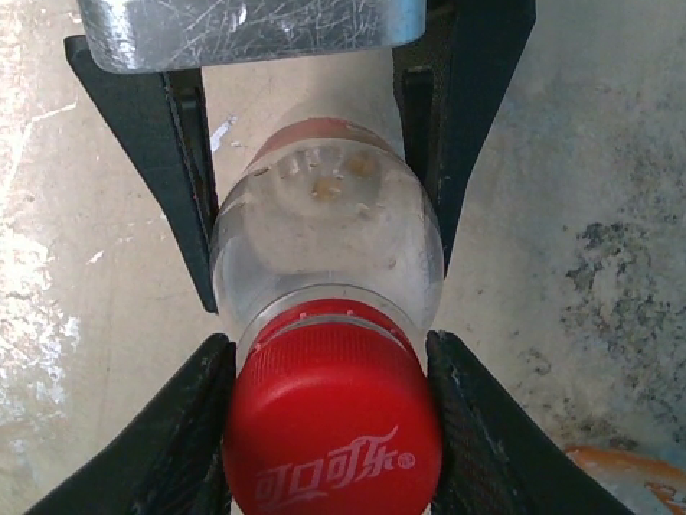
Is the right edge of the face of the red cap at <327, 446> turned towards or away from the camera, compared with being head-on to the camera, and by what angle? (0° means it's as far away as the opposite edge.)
3° away
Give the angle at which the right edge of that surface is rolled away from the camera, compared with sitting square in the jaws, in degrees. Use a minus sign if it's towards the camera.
3
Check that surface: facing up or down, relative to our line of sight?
down
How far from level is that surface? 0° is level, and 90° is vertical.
8°
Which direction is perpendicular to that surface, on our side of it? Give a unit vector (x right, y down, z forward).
x=0.06, y=0.36, z=-0.93
